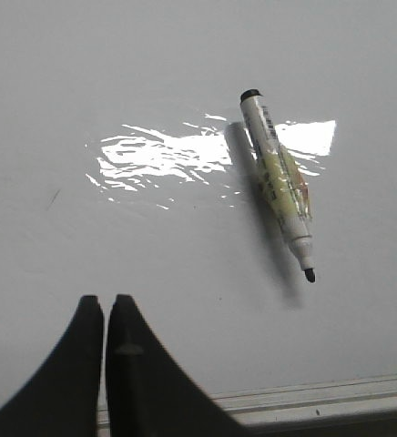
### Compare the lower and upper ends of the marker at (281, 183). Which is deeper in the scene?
Upper

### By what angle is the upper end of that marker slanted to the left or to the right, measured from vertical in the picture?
18° left

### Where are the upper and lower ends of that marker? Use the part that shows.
(250, 89) and (314, 281)

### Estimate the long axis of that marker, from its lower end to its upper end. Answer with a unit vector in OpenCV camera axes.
[-0.23, -0.94, 0.26]

